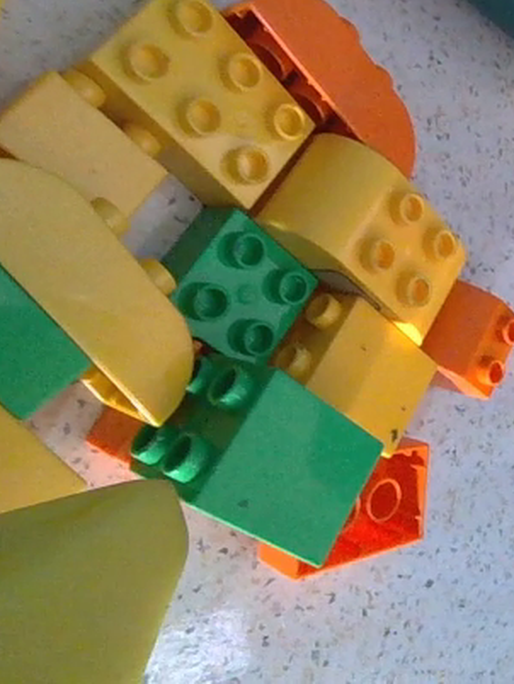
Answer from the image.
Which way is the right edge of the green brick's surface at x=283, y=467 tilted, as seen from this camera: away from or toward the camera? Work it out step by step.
Normal (right, down, forward): x=0.49, y=0.11, z=-0.87
Result: away

